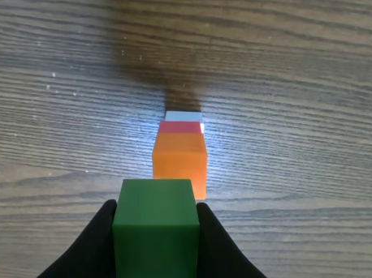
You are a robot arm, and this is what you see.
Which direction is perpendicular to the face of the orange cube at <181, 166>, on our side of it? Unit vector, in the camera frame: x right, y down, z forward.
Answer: (0.01, 0.35, -0.94)
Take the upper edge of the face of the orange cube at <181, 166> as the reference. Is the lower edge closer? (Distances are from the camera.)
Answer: nope
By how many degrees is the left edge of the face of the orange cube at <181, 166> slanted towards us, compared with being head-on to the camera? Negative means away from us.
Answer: 0
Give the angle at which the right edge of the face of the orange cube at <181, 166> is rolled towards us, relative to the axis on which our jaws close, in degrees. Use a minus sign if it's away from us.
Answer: 4
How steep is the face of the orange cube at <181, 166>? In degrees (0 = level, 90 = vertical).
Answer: 1 deg
